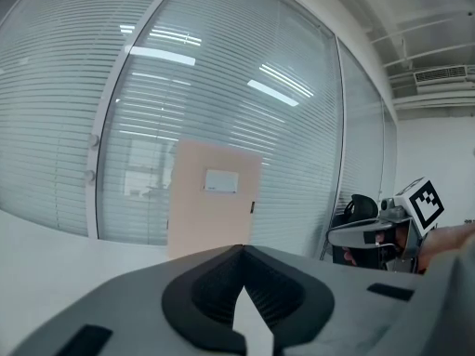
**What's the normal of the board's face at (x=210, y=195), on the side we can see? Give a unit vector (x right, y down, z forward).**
x=0.38, y=0.09, z=-0.92

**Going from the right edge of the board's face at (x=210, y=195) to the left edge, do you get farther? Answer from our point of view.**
No

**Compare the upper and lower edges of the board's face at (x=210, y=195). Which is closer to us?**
The upper edge

